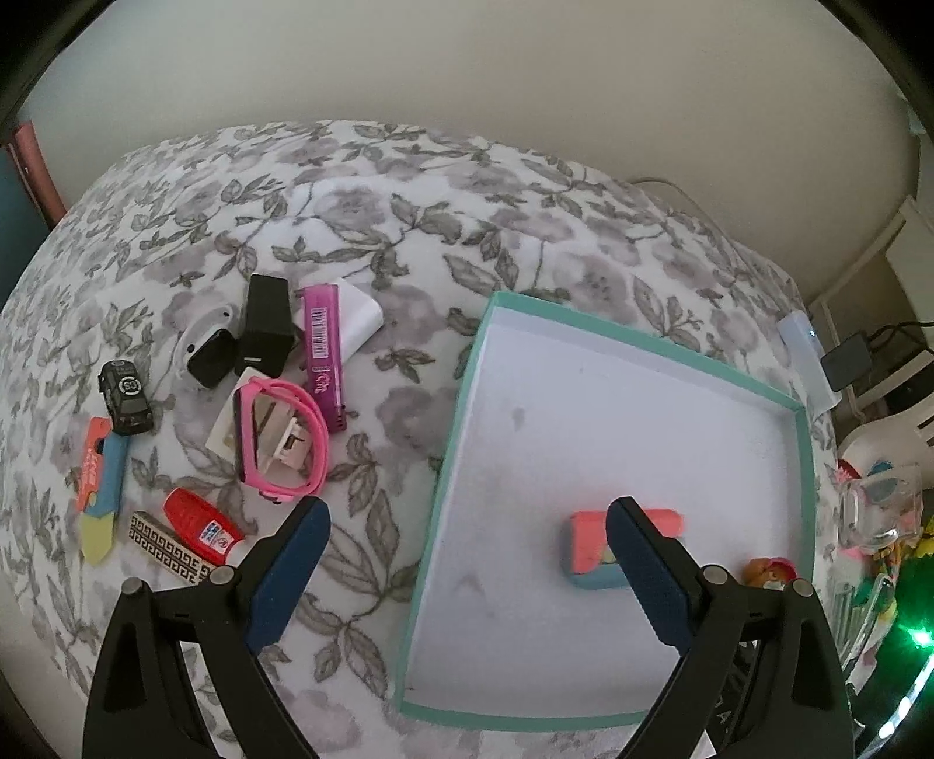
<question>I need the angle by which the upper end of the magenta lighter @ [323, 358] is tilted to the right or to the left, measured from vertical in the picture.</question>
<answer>Left by 6°.</answer>
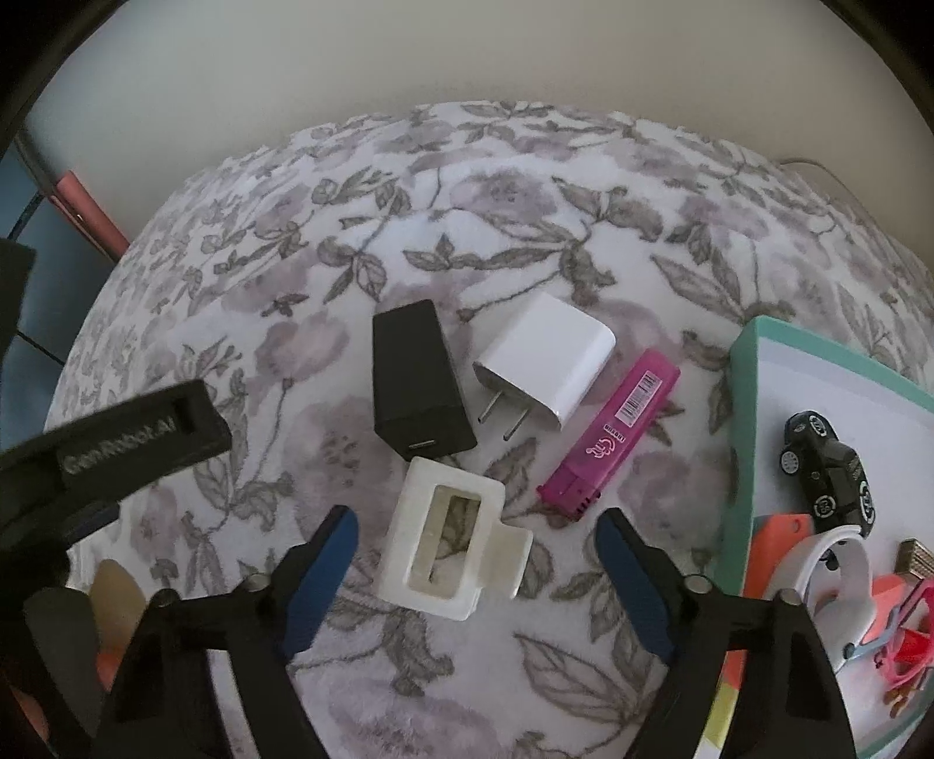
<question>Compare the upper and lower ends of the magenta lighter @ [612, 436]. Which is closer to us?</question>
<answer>Lower.</answer>
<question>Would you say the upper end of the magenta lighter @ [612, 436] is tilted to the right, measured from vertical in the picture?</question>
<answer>Yes.</answer>
